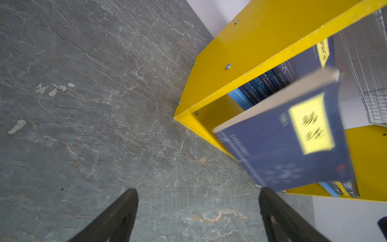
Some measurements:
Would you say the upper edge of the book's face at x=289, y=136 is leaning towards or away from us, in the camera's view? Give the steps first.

Normal (right, down, forward): x=-0.22, y=0.66, z=-0.72
Result: towards

